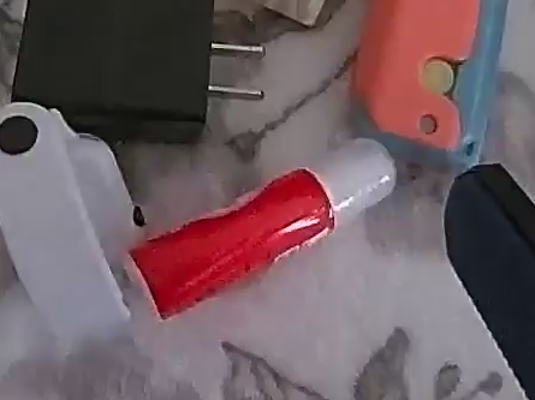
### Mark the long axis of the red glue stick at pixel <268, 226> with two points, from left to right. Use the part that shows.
<143, 292> and <390, 154>

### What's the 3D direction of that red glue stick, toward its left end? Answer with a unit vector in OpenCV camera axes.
(-0.83, 0.46, -0.32)

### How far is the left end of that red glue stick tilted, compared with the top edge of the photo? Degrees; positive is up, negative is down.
-29

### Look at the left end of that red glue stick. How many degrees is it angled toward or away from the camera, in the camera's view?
18 degrees toward

